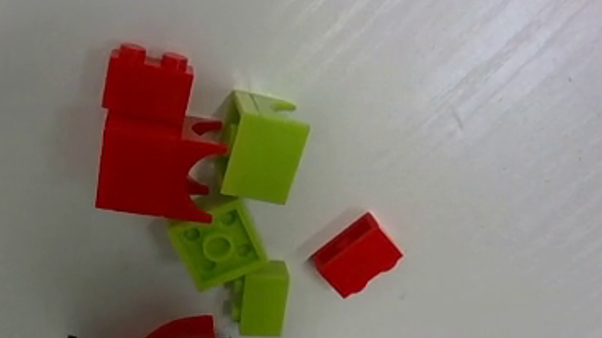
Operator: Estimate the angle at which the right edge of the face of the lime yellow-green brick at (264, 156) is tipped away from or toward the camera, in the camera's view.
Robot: away by 6 degrees
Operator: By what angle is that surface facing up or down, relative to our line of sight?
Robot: down by 18 degrees
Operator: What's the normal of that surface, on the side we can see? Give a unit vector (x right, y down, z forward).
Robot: [0.15, 0.33, -0.93]
